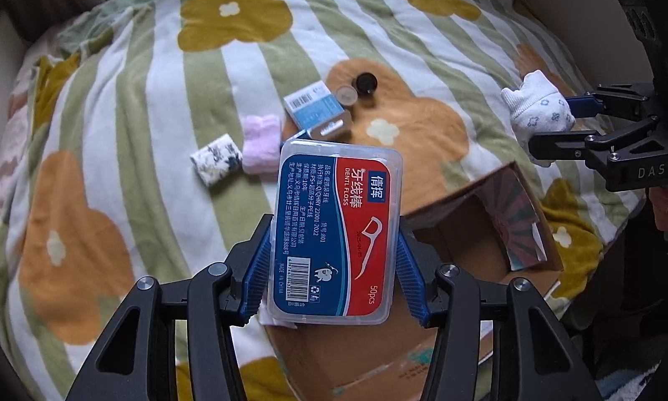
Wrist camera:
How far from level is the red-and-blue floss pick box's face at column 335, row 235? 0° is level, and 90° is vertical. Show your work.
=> Normal (right, down, forward): x=0.06, y=-0.02, z=-1.00
Up: x=0.11, y=-0.25, z=-0.96
Result: 14°
